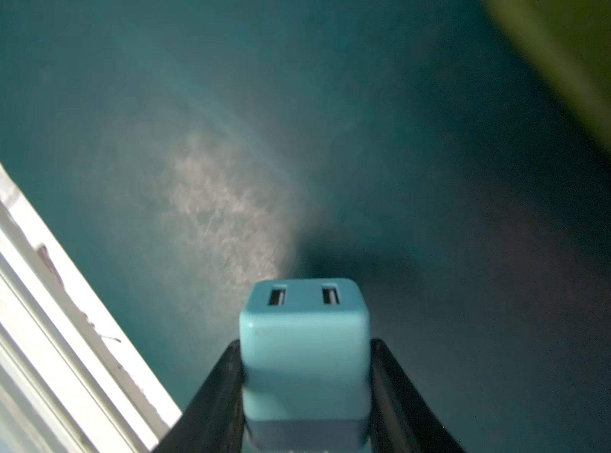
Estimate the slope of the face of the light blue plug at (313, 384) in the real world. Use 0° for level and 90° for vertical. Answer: 6 deg
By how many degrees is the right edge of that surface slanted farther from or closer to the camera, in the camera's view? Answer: farther by 2 deg
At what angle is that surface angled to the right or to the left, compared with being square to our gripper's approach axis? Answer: left by 1 deg
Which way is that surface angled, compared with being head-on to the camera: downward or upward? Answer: down
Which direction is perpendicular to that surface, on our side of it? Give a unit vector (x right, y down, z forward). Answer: x=0.02, y=0.08, z=-1.00
